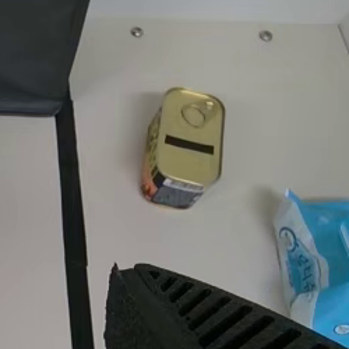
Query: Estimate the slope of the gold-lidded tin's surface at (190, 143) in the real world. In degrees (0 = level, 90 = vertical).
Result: 1 degree.
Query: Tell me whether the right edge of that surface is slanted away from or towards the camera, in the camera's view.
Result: Away from the camera.
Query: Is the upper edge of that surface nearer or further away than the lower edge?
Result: Further away.
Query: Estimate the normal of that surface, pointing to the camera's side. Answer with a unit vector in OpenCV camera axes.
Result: [0.35, -0.52, -0.78]
